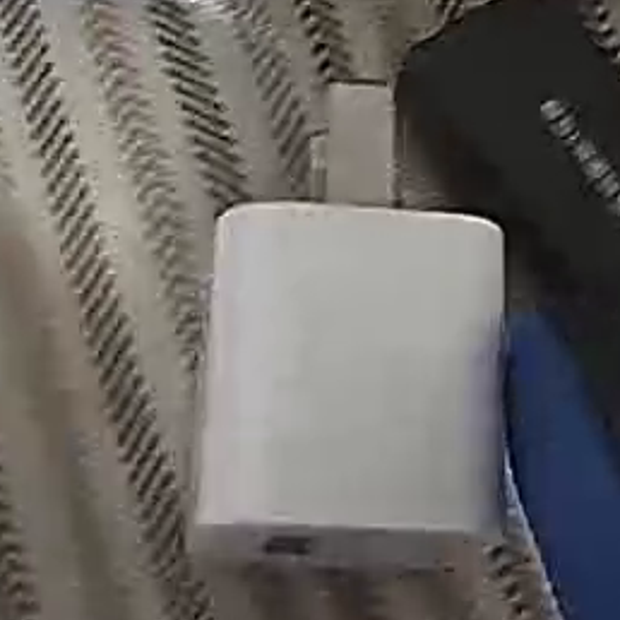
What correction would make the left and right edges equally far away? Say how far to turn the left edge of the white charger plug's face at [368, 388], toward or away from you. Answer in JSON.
{"turn": "away", "degrees": 3}
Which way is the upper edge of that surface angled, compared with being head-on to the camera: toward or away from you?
Away
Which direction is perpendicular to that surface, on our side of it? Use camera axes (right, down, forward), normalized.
(0.01, -0.23, -0.97)
